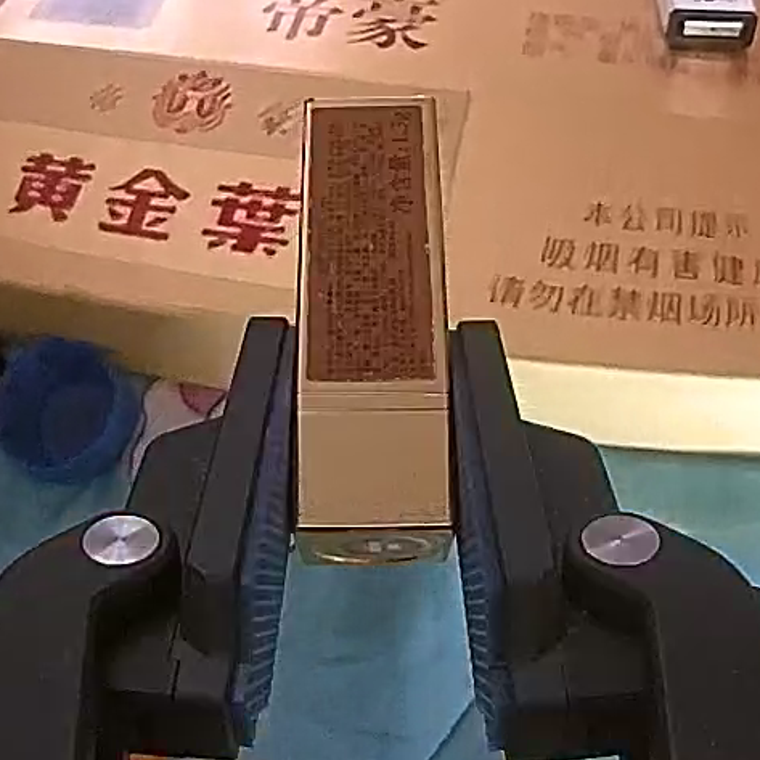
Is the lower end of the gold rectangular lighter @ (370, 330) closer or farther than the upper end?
Closer.
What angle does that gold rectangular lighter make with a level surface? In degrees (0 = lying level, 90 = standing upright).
5 deg.
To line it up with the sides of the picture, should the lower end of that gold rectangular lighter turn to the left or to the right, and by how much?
Turn it right by 1 deg.
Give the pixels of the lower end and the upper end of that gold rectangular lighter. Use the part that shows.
(368, 561) and (373, 96)
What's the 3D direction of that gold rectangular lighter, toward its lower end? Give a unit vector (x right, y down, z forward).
(0.00, 0.92, -0.39)
